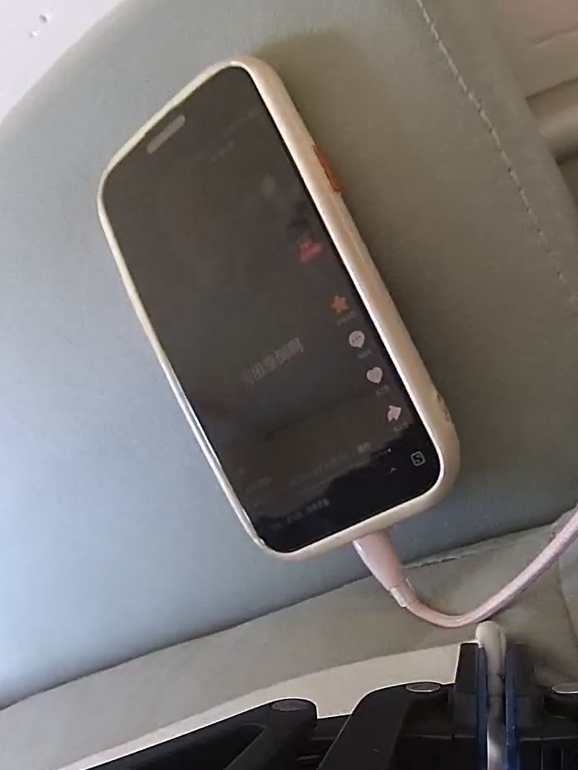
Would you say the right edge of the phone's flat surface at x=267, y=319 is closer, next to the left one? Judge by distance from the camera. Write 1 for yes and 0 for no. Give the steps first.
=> Normal (right, down, forward): [-0.52, 0.18, -0.84]
Result: 1
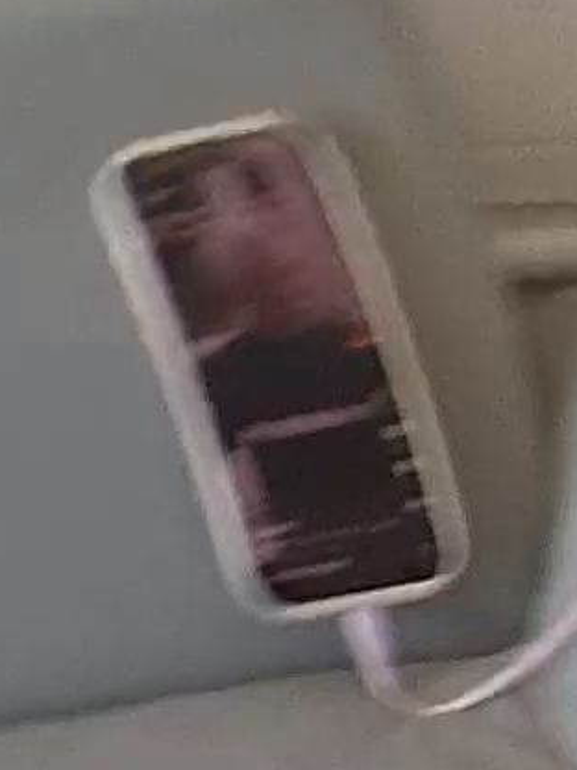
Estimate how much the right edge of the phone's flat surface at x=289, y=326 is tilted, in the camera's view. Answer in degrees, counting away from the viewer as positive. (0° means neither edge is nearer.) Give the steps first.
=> Normal (right, down, forward): [0.09, -0.06, -0.99]
Result: 5
